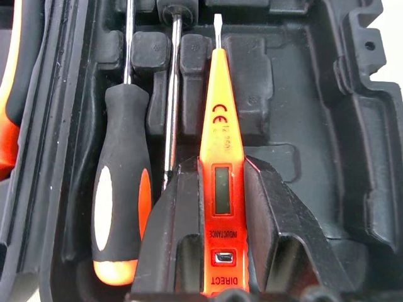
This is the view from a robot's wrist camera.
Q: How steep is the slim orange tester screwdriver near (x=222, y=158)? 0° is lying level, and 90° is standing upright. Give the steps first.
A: Ends: upper (x=218, y=25); lower (x=226, y=295)
Axis, lower to upper (right, down, forward): [-0.01, -0.96, 0.27]
Up: [0.06, -0.23, -0.97]
Result: 2 degrees
